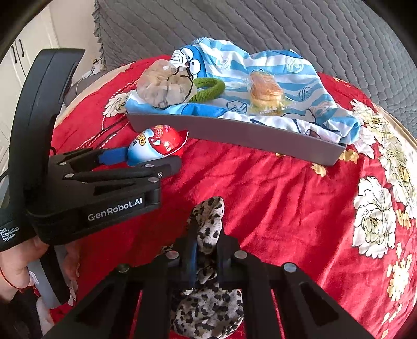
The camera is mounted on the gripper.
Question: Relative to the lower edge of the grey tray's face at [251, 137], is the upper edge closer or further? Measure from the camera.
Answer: Closer

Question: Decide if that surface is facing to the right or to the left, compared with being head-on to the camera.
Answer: To the left

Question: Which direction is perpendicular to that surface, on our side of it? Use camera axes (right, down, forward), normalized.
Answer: [-0.30, 0.78, -0.54]

